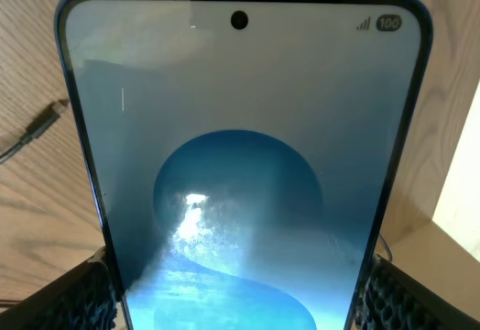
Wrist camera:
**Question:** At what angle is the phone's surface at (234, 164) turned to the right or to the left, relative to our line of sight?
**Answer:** 4 degrees left

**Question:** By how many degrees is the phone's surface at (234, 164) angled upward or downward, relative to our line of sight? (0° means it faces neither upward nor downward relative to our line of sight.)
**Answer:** 26 degrees down

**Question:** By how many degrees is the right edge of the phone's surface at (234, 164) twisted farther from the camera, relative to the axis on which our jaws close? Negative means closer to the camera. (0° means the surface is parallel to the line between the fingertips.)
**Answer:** -2

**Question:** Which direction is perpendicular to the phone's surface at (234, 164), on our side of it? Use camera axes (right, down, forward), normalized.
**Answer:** [-0.04, 0.44, -0.90]

